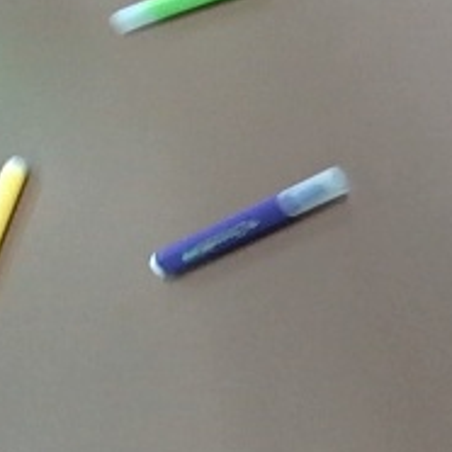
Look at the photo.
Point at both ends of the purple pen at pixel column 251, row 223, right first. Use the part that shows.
column 345, row 176 and column 154, row 272
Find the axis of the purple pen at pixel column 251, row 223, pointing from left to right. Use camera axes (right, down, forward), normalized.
x=0.74, y=-0.38, z=-0.56
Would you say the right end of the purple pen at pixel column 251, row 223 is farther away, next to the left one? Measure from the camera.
No
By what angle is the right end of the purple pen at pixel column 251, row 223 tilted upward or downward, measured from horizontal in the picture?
27 deg up
